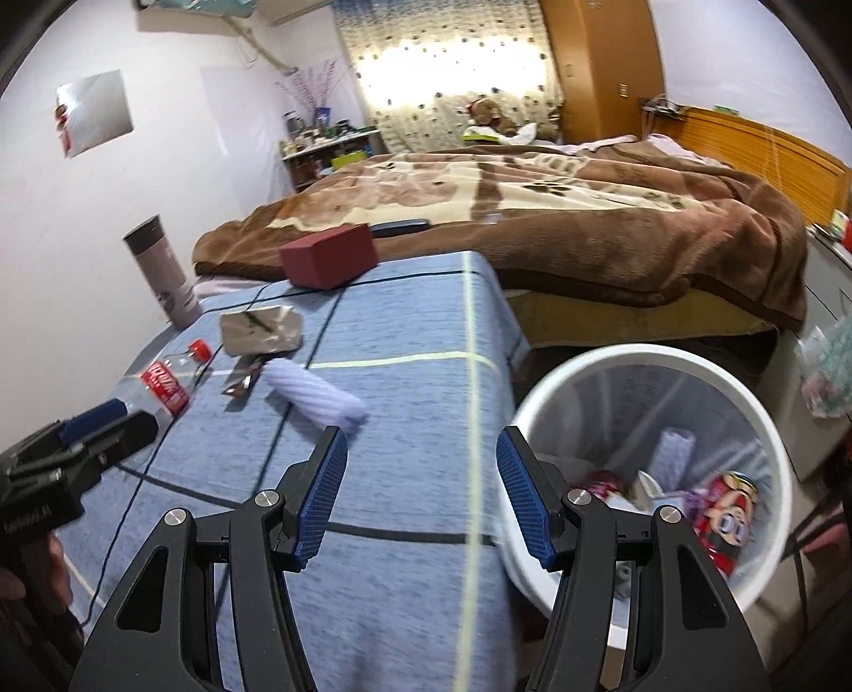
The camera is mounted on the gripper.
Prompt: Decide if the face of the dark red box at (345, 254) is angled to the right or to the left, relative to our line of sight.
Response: right

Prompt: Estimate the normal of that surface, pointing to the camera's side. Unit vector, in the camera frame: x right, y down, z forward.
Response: [0.75, 0.20, -0.63]

